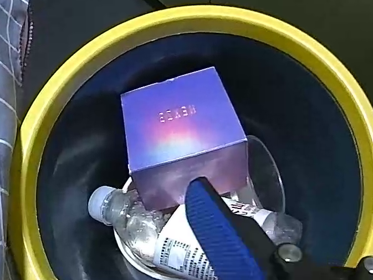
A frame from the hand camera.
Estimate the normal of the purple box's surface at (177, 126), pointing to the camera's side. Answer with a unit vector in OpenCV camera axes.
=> (-0.13, -0.56, -0.82)
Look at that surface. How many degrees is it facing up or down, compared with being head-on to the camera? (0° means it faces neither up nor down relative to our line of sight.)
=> 37° up
